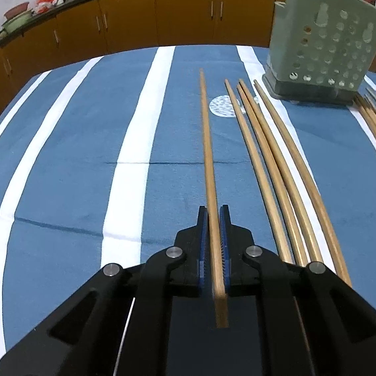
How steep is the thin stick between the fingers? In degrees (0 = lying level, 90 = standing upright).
2°

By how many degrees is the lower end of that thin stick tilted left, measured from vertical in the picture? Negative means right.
-5

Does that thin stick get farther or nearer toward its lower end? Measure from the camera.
nearer

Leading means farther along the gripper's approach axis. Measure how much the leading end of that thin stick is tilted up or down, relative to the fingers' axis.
up by 35°

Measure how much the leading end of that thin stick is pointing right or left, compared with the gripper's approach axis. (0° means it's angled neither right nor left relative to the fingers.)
left by 5°

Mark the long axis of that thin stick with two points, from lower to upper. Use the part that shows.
(223, 327) and (201, 68)

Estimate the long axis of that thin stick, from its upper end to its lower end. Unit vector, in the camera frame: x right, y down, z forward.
x=0.00, y=0.85, z=-0.53

